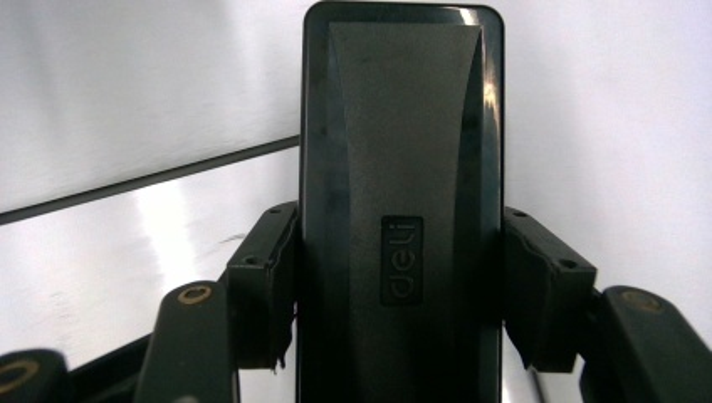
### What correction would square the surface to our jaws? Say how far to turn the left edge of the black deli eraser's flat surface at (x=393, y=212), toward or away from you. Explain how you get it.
Normal (right, down, forward): x=0.00, y=-0.01, z=-1.00
Line between the fingertips: x=1.00, y=0.01, z=0.01
Result: 0°

